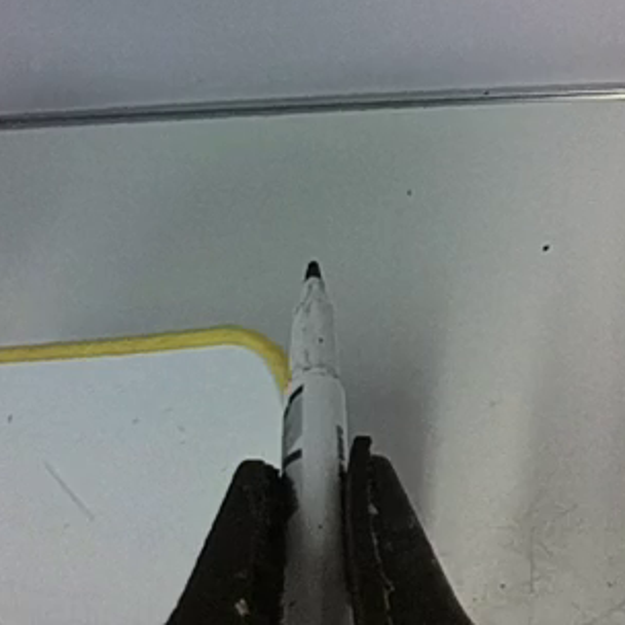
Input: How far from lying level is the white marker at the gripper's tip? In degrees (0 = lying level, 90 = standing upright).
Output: 19°
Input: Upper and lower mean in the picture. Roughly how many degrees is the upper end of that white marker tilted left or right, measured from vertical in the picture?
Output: 0°
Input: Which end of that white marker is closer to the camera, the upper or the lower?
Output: the lower end
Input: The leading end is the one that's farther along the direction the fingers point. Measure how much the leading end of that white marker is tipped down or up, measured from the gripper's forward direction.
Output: down by 7°
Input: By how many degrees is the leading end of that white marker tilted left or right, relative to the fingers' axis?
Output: 0°
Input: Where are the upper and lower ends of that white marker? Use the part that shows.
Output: (314, 262) and (314, 624)
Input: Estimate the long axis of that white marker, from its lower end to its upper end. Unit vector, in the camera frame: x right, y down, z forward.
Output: x=0.00, y=-0.56, z=0.83
